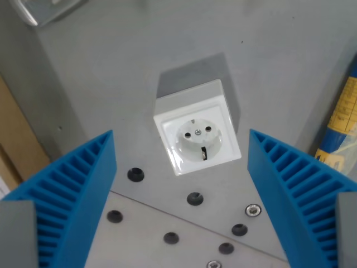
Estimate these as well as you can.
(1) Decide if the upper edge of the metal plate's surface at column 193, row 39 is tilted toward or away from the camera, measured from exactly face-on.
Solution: Toward the camera.
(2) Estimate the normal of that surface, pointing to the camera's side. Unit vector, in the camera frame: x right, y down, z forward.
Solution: x=-0.02, y=0.42, z=-0.91
